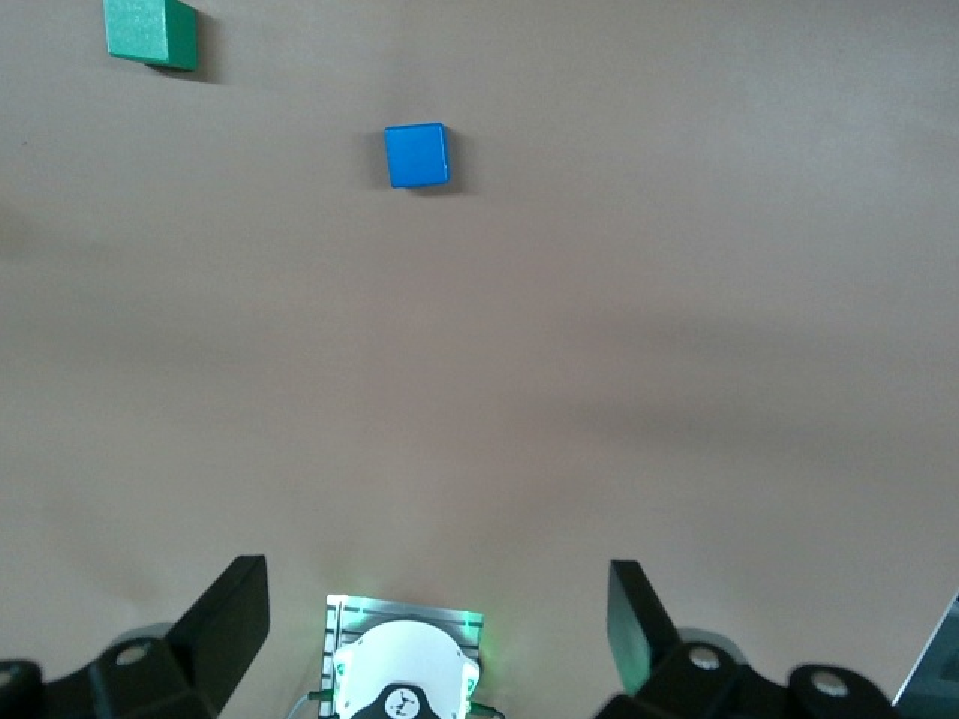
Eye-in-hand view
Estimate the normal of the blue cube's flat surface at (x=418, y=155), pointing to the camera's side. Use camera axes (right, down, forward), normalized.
x=0.01, y=0.42, z=-0.91
